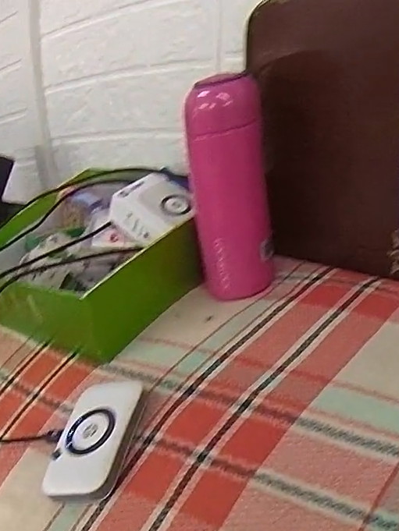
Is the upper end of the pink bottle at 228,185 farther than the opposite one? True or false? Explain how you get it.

Ends: upper 224,74; lower 241,298
Axis, lower to upper (right, down, forward): x=-0.21, y=-0.89, z=-0.40
Result: False

